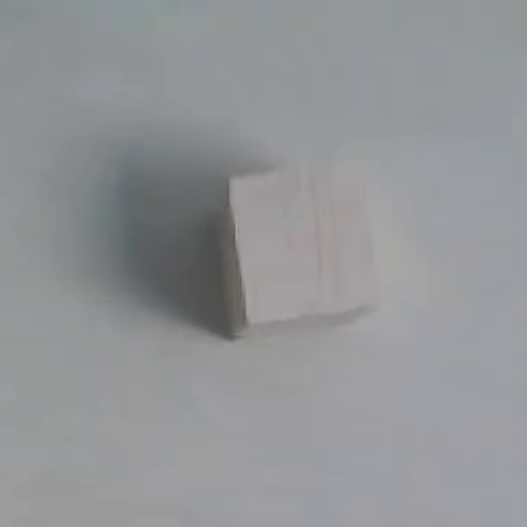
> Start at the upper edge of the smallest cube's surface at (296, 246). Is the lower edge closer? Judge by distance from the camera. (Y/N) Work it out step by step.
Normal (right, down, forward): (0.15, -0.23, -0.96)
Result: Y
